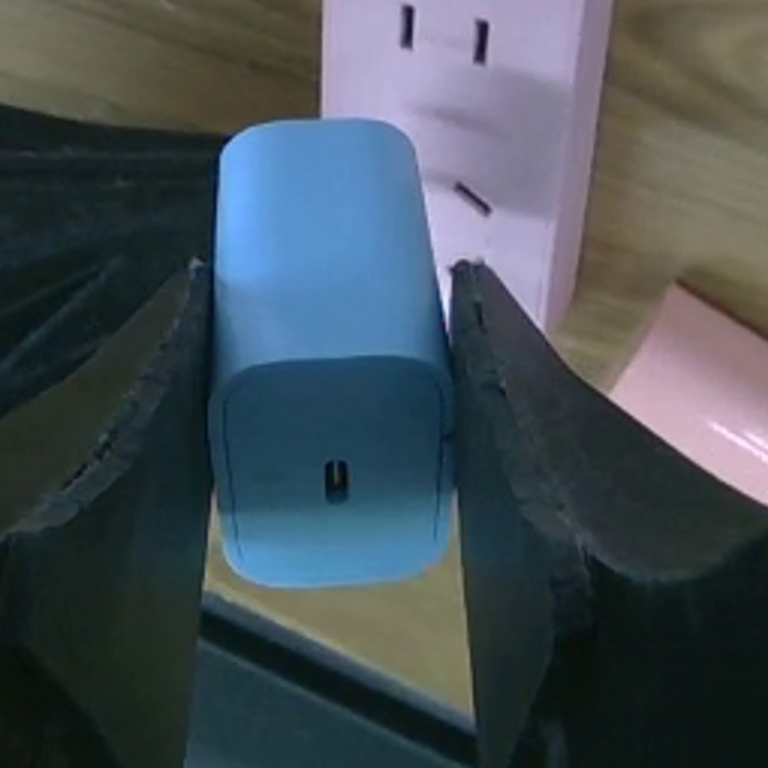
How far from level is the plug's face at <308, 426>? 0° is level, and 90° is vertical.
28°
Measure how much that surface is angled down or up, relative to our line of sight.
41° down
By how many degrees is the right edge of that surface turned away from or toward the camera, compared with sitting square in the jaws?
2° away from the camera
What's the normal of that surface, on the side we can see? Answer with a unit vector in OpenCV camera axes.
(0.04, 0.64, -0.77)
